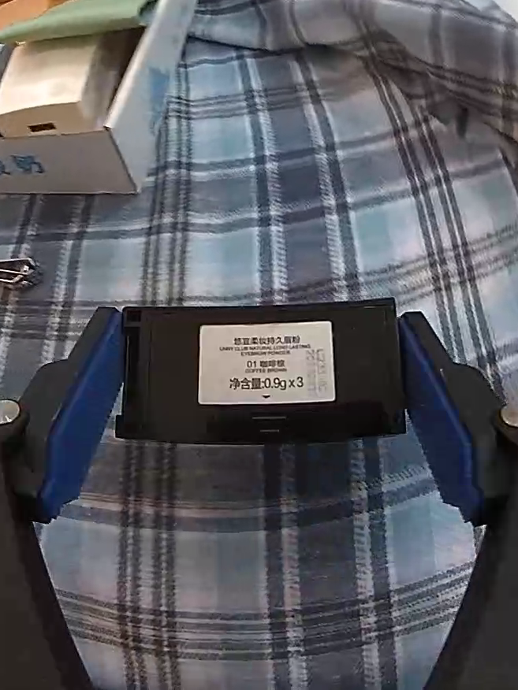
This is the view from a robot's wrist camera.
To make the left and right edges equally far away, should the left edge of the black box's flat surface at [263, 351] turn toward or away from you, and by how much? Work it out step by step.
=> Normal (right, down, forward): x=-0.06, y=-0.19, z=-0.98
Result: turn it 3° toward me
